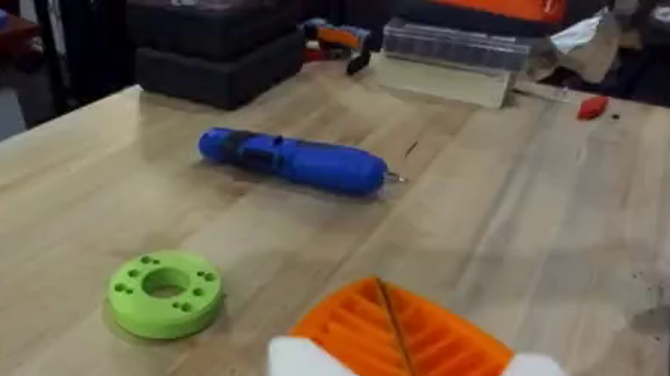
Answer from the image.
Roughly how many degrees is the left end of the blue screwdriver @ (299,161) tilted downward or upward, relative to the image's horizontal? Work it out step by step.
Ends: left (200,139); right (400,183)
Result: upward by 12°
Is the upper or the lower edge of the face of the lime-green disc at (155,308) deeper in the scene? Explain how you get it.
Normal (right, down, forward): x=0.09, y=-0.87, z=-0.49
Result: the upper edge
